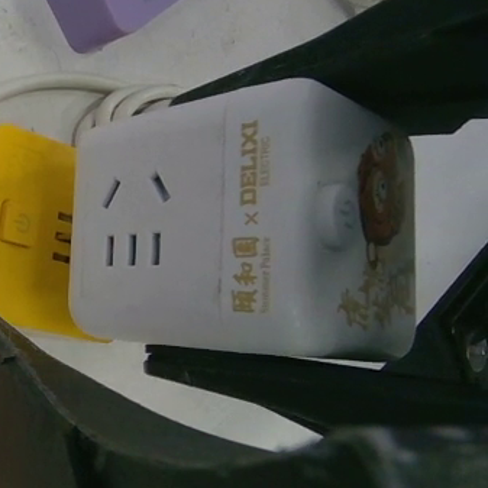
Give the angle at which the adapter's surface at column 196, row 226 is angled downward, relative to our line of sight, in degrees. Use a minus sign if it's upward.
-9
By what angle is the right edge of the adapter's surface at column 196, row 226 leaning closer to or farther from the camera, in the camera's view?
32° closer
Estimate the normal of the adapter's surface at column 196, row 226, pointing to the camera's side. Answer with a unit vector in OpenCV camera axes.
[-0.47, -0.12, -0.88]
